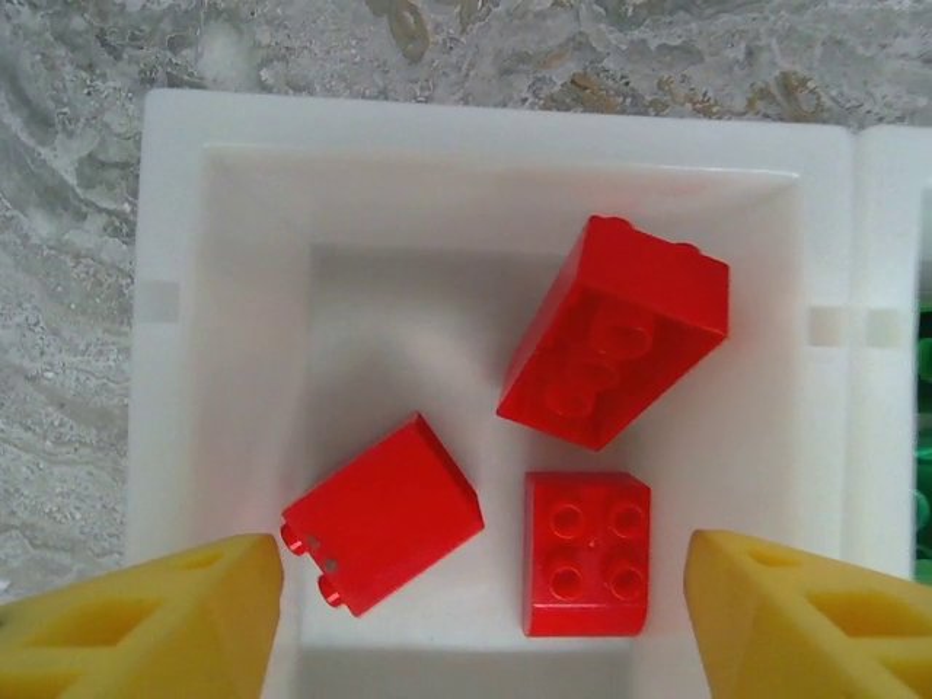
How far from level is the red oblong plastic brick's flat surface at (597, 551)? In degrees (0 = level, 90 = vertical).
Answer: 5°
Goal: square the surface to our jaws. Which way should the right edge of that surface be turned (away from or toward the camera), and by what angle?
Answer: Turn it toward the camera by 3°
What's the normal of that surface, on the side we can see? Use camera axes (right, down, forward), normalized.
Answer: [0.02, 0.06, -1.00]
